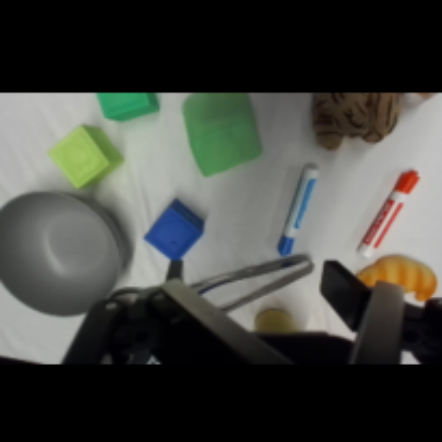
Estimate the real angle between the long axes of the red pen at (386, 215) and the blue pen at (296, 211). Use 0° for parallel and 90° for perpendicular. 7 degrees
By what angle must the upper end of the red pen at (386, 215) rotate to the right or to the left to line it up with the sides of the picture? Turn it 31 degrees left
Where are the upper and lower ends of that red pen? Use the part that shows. (413, 170) and (363, 255)
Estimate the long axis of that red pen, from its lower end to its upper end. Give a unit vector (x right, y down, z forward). [0.36, -0.91, -0.22]
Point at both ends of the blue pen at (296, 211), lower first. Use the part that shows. (281, 255) and (313, 164)
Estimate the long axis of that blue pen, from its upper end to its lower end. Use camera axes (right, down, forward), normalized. [-0.26, 0.95, 0.19]
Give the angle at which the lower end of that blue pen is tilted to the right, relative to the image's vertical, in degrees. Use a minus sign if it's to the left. -19
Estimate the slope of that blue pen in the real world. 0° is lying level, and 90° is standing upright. 1 degree
